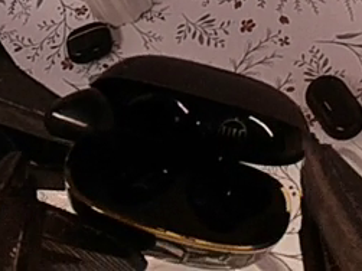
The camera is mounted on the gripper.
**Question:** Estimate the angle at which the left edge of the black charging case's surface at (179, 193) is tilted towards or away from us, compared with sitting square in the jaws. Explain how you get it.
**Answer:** Normal (right, down, forward): [0.08, -0.39, -0.92]
Line between the fingertips: [1.00, -0.03, 0.02]
Result: towards by 4 degrees

